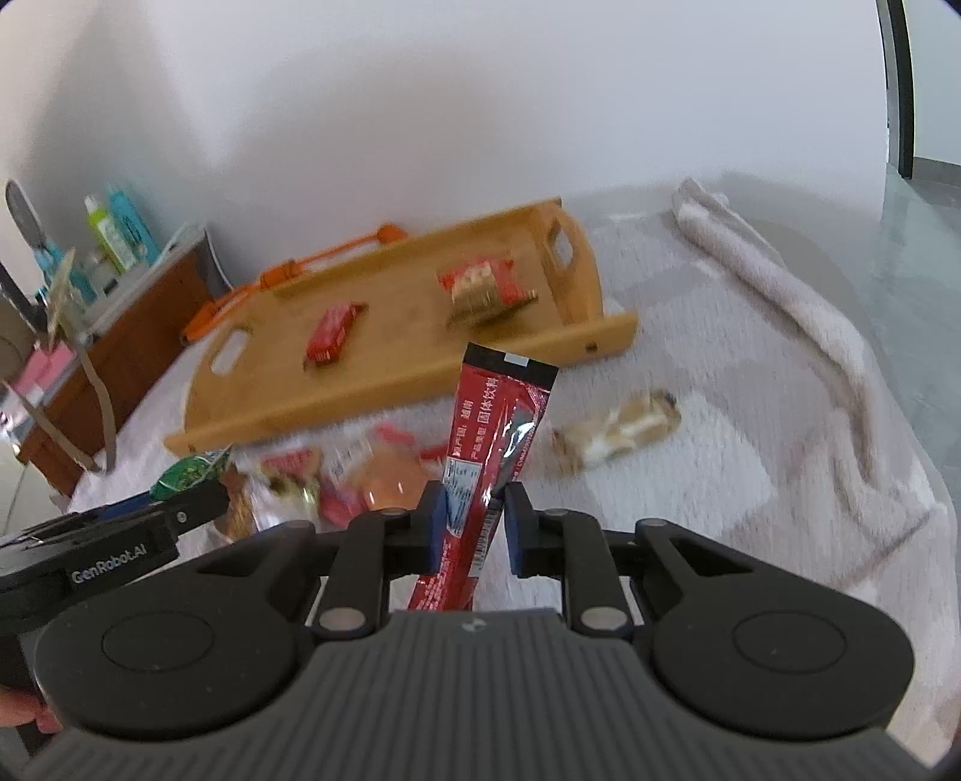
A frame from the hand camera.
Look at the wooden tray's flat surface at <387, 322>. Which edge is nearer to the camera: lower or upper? The lower edge.
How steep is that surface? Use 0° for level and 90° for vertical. 2 degrees.
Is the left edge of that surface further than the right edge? Yes.
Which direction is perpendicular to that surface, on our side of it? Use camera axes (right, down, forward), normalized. (-0.28, -0.71, -0.65)
